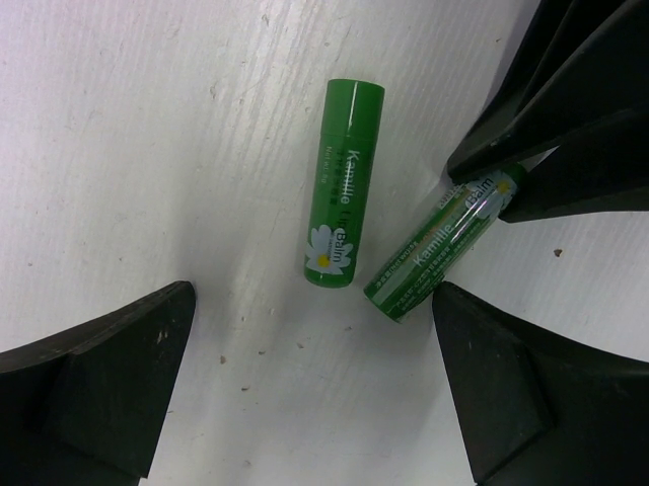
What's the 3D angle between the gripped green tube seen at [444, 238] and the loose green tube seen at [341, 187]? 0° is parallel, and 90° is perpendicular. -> 31 deg.
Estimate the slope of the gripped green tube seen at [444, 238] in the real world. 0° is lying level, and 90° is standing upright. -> 1 deg.
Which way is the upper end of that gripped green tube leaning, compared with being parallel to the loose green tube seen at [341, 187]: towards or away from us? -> Away.
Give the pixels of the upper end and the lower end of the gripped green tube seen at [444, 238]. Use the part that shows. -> [514, 160] and [380, 309]
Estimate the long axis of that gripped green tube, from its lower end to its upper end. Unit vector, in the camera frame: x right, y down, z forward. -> (0.63, -0.76, -0.17)
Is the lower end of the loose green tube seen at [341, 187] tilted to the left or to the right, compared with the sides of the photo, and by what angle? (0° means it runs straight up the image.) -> Left by 9 deg.
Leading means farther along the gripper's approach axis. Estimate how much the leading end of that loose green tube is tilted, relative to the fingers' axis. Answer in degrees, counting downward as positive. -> -52
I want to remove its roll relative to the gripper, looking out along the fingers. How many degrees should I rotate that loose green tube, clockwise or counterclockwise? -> Turn it CCW by 11 deg.
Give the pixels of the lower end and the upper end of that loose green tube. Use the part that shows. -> [325, 287] and [357, 80]
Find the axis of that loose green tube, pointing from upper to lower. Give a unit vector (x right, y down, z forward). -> (-0.14, 0.97, 0.20)
